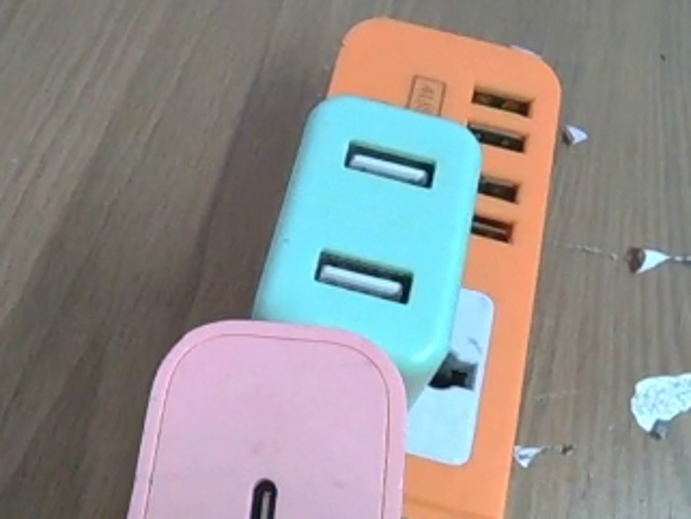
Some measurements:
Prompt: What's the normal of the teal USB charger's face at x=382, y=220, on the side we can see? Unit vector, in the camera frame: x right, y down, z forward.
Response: x=0.14, y=-0.44, z=-0.89

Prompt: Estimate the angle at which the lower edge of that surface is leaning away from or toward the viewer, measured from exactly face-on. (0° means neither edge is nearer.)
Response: 29° toward

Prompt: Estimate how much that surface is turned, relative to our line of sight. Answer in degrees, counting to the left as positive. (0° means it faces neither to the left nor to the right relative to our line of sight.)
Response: -11

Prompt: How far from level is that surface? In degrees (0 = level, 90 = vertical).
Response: 2°

